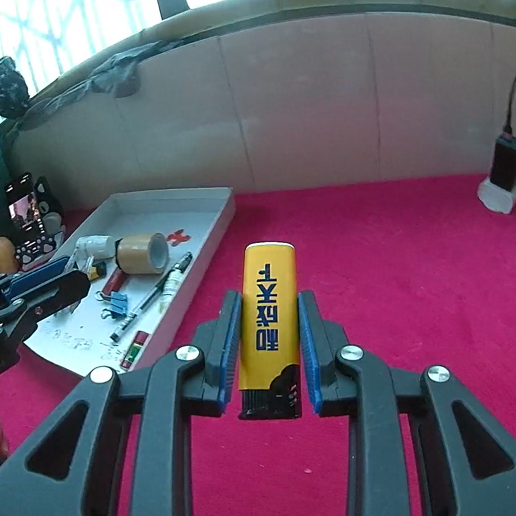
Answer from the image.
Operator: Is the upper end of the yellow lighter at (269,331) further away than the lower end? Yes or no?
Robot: yes
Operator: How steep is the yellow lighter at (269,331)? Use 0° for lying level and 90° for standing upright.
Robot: 17 degrees
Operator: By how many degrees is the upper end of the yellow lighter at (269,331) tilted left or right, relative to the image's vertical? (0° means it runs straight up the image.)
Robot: 0 degrees
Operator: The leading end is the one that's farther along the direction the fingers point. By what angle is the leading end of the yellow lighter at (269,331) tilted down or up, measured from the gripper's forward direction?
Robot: 39 degrees up
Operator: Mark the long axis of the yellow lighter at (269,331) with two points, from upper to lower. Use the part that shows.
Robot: (268,242) and (269,419)
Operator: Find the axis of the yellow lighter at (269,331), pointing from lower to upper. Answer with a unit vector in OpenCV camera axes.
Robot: x=0.01, y=-0.88, z=0.48
